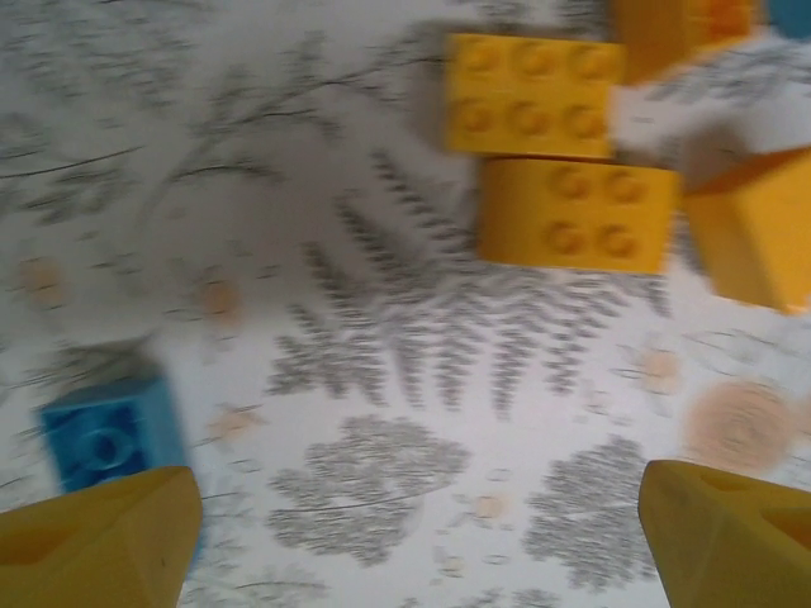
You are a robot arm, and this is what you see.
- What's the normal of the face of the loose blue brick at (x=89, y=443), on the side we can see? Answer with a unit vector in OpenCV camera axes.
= [0.05, 0.16, -0.99]
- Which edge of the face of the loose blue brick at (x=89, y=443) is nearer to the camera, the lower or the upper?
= The upper edge
